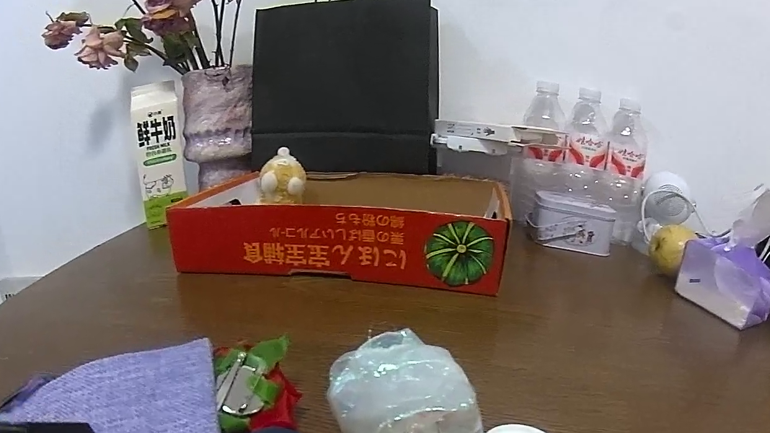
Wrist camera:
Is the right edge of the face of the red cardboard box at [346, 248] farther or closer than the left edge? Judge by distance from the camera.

Closer

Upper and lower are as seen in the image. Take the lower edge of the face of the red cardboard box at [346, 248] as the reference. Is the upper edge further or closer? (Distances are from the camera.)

Closer

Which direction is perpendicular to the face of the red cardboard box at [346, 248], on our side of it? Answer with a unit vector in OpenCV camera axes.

(-0.18, 0.27, -0.95)

